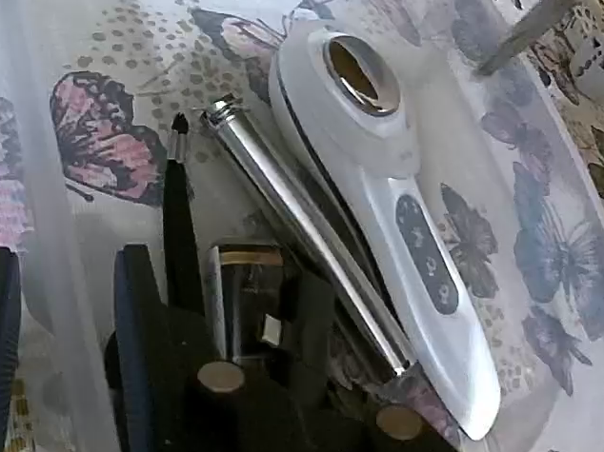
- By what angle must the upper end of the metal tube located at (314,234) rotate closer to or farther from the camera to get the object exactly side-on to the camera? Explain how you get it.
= Ends: upper (213,102); lower (409,369)
Axis, lower to upper (right, down, forward): (-0.61, -0.79, -0.02)
Result: Turn it 3 deg farther from the camera.
